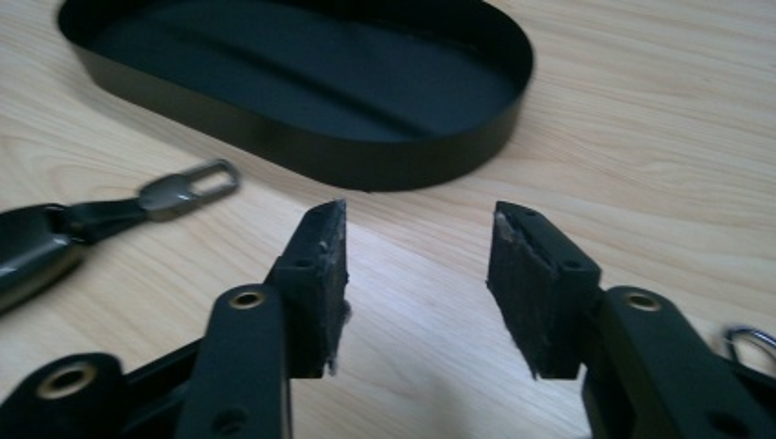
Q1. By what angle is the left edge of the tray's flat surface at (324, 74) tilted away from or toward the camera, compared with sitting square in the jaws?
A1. 1 degree away

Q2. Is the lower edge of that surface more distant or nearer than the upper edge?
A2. nearer

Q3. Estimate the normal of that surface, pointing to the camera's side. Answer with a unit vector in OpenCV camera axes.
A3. [-0.01, -0.61, -0.79]

